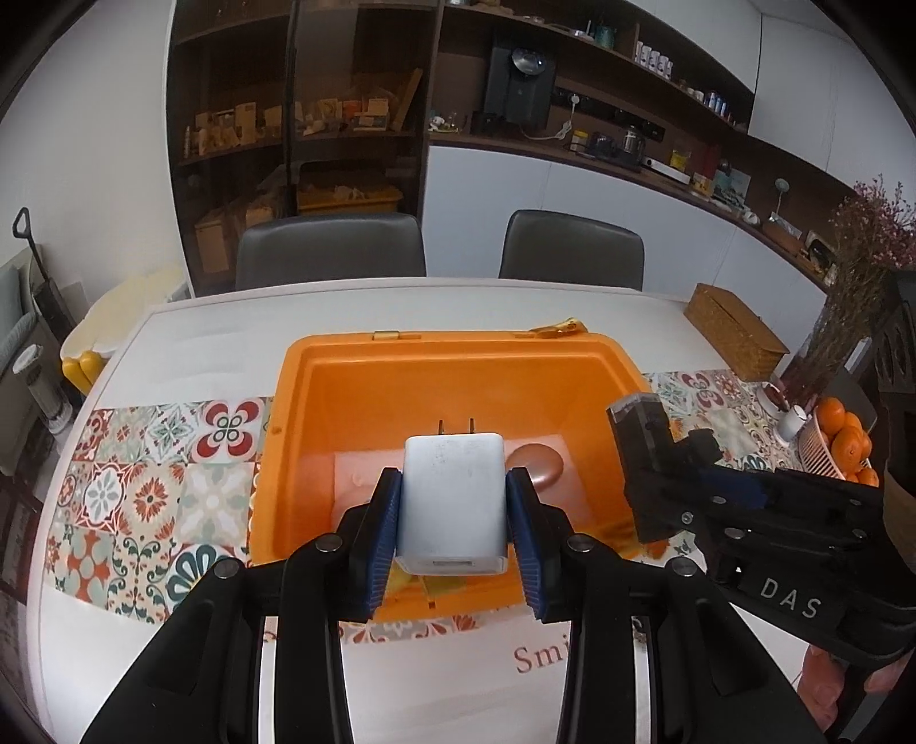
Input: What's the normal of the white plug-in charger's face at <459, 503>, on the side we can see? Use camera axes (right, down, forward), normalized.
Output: (-0.04, -0.51, -0.86)
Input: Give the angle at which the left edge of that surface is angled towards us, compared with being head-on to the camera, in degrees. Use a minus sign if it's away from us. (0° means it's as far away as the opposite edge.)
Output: -2
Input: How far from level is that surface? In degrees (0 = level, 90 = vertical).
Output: 20°
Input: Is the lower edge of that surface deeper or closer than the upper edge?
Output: closer
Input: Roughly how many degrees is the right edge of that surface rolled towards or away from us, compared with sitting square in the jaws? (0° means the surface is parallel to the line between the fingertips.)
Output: 4° towards
